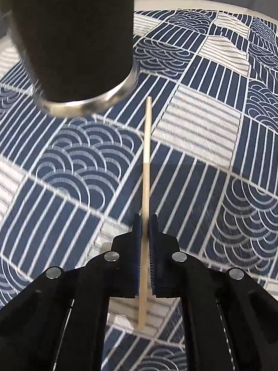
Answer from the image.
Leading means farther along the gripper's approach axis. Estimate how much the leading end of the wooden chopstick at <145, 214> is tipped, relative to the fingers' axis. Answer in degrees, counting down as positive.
-55
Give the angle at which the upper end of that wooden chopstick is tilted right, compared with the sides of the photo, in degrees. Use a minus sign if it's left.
1
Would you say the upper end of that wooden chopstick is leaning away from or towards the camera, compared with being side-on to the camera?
away
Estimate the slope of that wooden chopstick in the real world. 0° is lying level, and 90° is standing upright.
0°
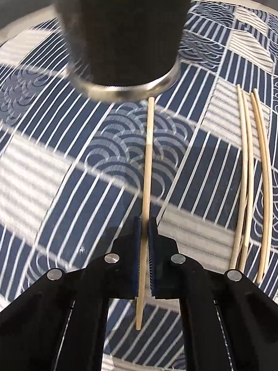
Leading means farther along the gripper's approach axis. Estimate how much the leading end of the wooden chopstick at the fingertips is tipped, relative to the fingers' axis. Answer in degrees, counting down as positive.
-62
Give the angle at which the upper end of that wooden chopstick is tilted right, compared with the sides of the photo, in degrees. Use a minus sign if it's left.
3
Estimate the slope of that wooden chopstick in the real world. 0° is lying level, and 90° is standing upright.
0°
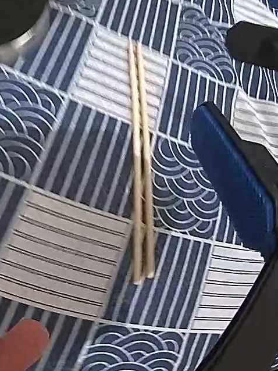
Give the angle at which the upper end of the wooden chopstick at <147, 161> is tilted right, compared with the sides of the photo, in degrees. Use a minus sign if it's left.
-3
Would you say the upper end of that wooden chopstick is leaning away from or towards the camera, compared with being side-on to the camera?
away
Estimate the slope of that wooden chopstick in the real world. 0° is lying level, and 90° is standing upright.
0°
